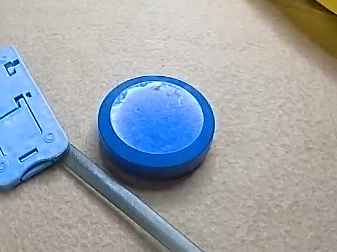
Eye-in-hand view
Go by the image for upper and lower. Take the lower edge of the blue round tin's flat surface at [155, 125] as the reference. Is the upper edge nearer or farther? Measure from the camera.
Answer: Farther
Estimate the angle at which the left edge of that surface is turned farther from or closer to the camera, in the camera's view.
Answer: 3° closer to the camera
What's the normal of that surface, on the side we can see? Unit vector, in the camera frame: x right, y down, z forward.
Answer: (0.07, -0.55, -0.83)
